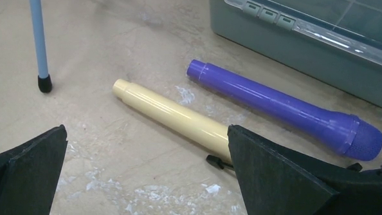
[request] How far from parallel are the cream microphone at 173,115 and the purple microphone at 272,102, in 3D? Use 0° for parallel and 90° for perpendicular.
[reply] 2 degrees
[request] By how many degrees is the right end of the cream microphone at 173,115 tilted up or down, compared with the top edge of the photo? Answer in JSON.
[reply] {"direction": "down", "degrees": 27}
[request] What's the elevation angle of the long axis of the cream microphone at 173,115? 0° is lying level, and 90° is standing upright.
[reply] 3 degrees
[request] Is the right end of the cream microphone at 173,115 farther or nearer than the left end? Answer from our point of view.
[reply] nearer
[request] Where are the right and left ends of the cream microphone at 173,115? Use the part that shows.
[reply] 237,148 and 113,84
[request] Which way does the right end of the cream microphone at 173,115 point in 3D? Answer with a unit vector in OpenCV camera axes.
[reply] x=0.88, y=0.42, z=-0.20
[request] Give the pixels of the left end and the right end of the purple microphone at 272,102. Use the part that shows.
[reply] 189,64 and 380,151
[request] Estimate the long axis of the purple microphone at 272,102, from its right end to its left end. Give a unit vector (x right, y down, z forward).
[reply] x=-0.87, y=-0.45, z=0.23
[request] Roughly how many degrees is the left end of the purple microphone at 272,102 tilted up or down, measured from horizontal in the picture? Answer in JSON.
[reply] {"direction": "up", "degrees": 24}
